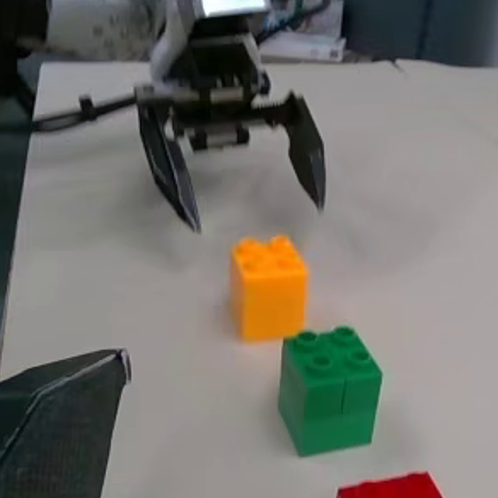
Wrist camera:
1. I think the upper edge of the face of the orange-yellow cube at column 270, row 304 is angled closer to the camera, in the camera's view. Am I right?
yes
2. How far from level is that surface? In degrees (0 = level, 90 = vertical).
87 degrees
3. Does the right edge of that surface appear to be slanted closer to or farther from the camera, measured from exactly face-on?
farther
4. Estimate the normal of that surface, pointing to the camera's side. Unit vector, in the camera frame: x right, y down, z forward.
[0.22, 0.52, -0.83]
